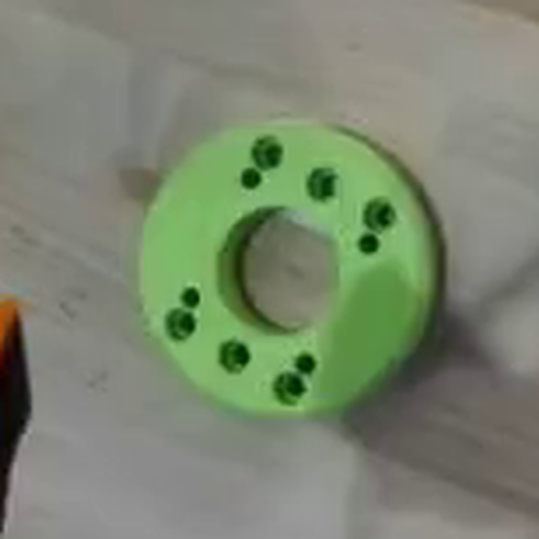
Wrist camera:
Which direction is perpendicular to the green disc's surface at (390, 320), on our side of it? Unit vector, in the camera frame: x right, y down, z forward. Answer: (-0.27, 0.01, -0.96)
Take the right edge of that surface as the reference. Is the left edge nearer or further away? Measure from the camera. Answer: further away
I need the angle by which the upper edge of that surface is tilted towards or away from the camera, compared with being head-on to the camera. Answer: towards by 3°
